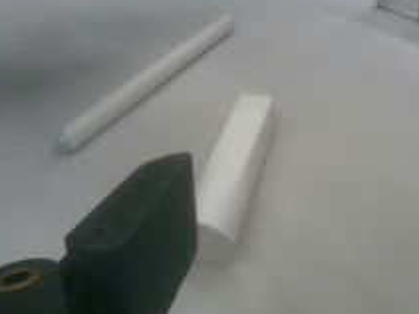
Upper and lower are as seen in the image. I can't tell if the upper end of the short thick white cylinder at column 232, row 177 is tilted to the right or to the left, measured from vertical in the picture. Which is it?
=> to the right
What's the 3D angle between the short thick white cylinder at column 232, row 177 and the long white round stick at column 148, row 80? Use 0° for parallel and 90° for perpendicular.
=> 23 deg
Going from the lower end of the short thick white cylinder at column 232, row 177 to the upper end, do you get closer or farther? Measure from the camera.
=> farther
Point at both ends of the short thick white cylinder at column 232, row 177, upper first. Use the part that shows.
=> column 259, row 94 and column 205, row 263
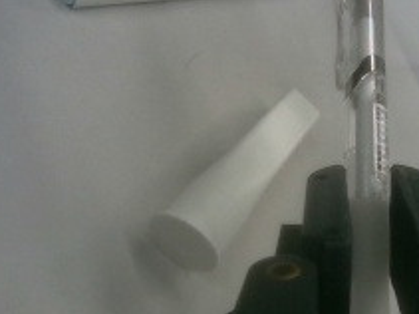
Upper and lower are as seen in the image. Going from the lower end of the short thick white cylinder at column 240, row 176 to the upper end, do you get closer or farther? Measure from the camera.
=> farther
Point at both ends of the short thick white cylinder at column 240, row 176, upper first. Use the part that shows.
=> column 306, row 98 and column 170, row 258
